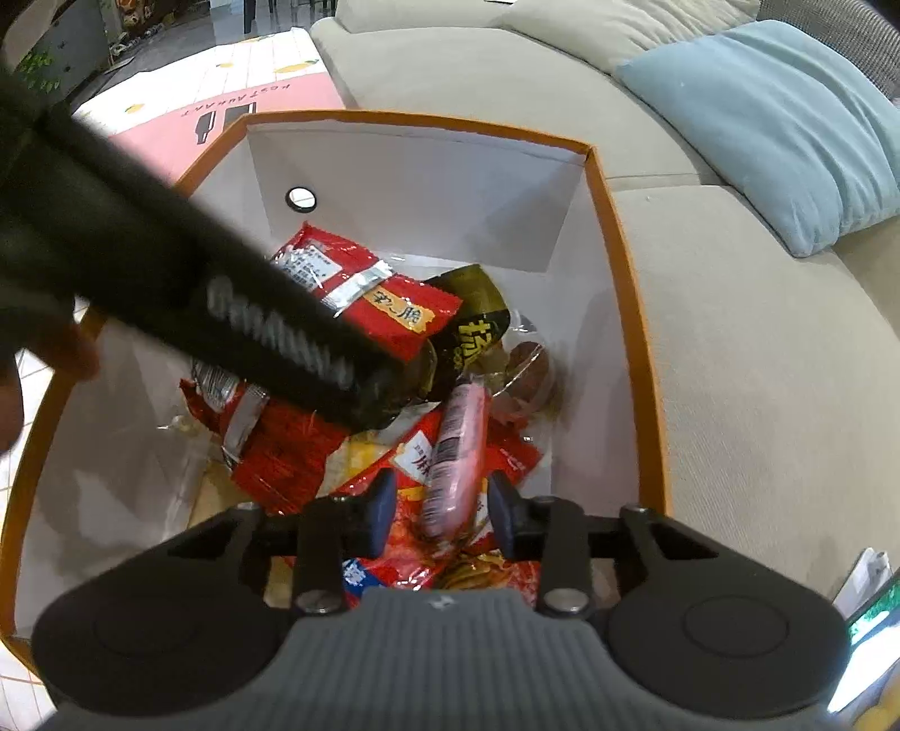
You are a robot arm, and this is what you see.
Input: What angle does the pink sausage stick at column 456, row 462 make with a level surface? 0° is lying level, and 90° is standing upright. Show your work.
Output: Ends: lower column 442, row 543; upper column 470, row 380
Axis, upper to lower (right, down, forward): x=-0.15, y=0.73, z=-0.67
Up: x=0.07, y=-0.52, z=-0.85
Result: 10 degrees
